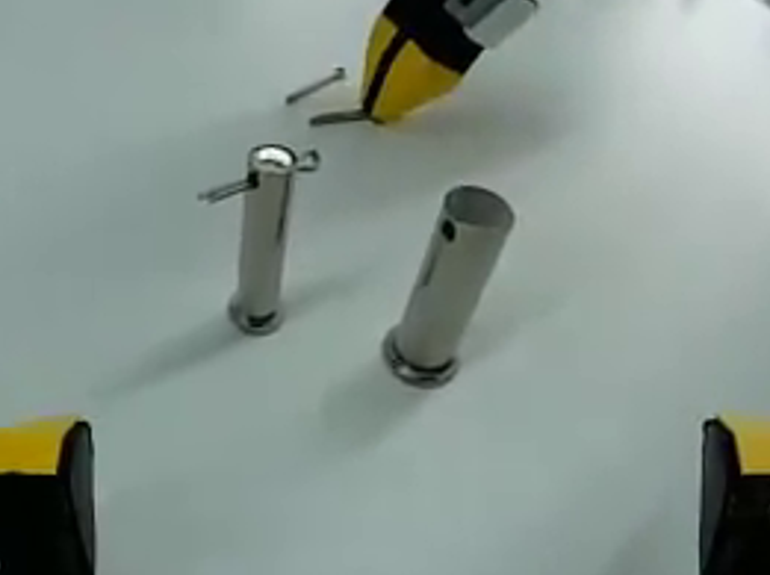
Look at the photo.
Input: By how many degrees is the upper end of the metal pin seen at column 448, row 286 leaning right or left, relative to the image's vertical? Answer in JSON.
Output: {"direction": "right", "degrees": 23}
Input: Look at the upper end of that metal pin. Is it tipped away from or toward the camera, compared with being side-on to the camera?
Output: toward
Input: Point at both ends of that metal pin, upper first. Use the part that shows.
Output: column 487, row 190 and column 407, row 382
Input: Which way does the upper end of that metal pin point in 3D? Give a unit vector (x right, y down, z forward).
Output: (0.22, -0.68, -0.70)
